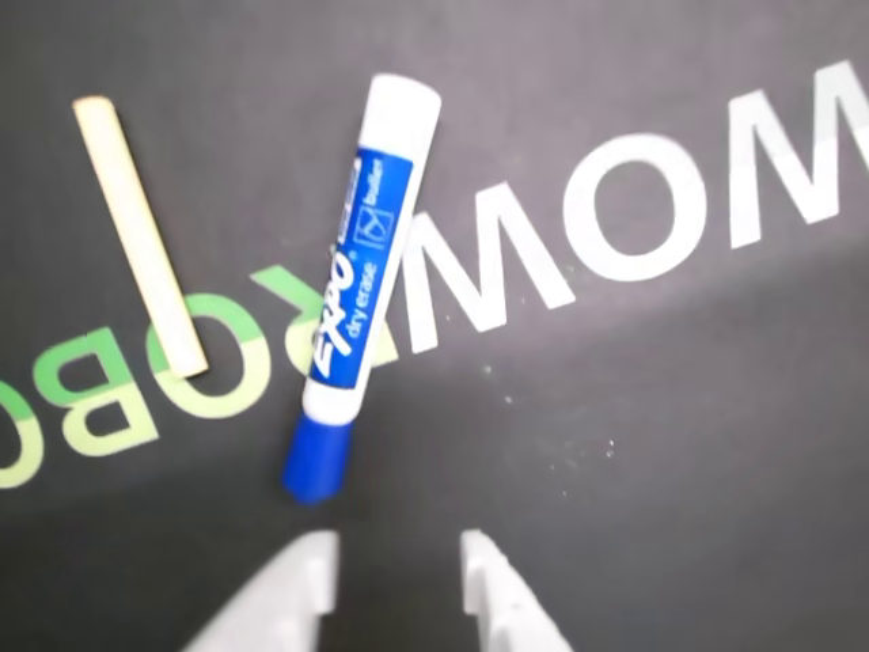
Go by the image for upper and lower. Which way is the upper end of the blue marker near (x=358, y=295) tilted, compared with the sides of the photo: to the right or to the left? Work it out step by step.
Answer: Ends: upper (x=408, y=79); lower (x=308, y=503)
Result: To the right.
